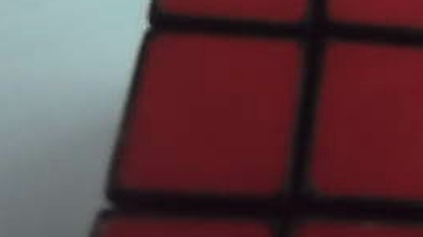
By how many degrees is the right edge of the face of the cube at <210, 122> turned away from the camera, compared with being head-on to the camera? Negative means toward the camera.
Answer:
-8
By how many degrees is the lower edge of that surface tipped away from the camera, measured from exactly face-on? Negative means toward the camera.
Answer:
-14
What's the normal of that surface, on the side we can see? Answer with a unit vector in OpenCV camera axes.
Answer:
(-0.14, -0.25, -0.96)
